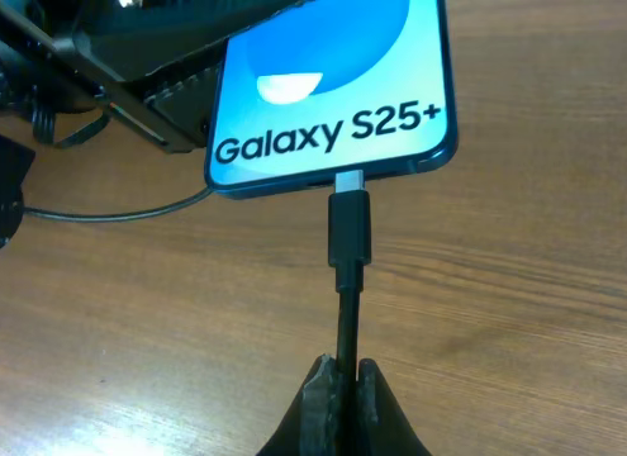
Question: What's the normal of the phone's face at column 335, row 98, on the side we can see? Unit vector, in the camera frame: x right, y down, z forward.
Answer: (-0.40, -0.30, -0.86)

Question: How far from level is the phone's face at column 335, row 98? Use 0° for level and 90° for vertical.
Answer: 3°.

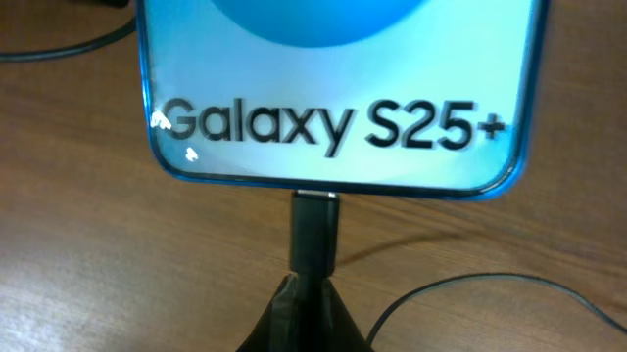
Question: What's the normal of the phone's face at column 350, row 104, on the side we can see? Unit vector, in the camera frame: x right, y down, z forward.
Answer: (-0.19, 0.24, -0.95)

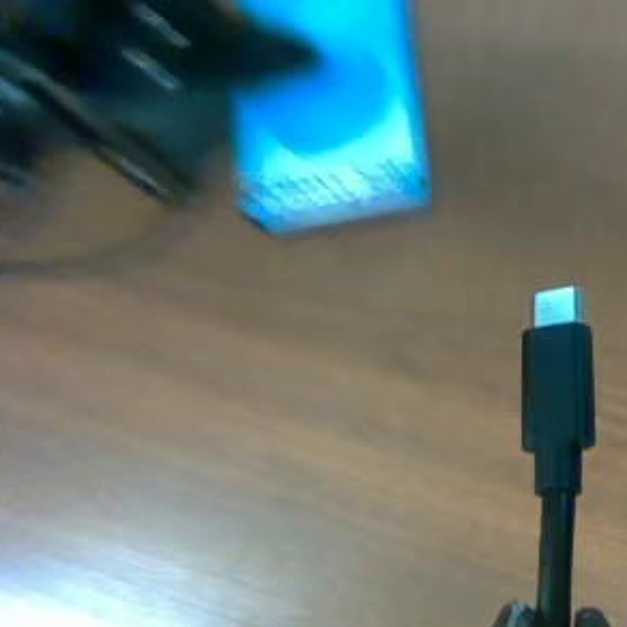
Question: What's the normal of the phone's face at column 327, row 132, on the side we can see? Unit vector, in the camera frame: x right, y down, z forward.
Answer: (-0.40, -0.25, -0.88)

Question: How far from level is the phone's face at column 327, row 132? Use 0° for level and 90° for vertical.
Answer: 10°.

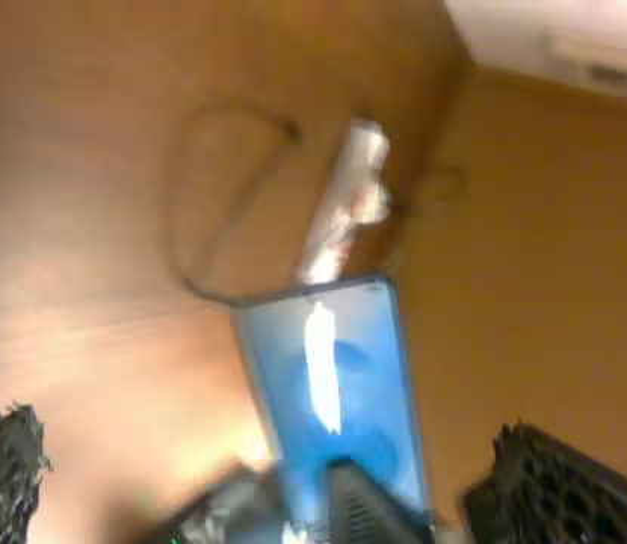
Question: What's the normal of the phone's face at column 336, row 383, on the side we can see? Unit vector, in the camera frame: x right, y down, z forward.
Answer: (-0.02, 0.27, -0.96)

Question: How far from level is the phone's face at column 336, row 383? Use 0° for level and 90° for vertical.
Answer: 63°.

